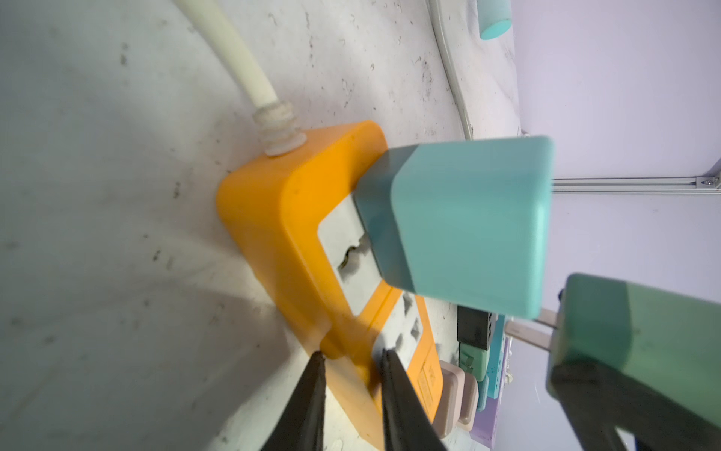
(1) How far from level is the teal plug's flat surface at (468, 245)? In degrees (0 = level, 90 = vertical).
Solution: 88°
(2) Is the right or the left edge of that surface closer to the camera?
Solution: right
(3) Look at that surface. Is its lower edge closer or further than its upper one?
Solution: further
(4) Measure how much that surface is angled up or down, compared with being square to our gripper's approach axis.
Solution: 16° down
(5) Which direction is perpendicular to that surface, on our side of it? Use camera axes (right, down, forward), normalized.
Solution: (-0.50, 0.59, -0.63)
